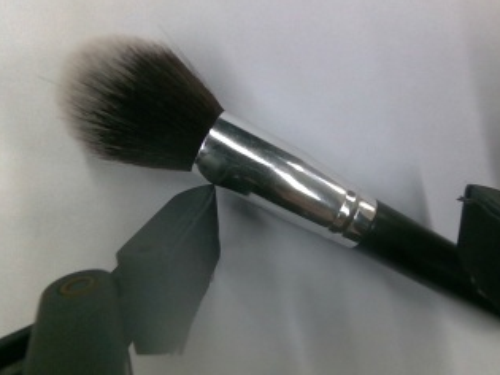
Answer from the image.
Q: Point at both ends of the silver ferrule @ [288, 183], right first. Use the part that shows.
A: [368, 229] and [206, 136]
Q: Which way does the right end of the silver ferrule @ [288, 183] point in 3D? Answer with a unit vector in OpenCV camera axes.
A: [0.87, 0.49, 0.05]
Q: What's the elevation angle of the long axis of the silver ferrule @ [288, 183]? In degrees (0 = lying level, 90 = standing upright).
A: 3°
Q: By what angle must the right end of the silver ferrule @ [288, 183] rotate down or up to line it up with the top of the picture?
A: turn it up by 30°
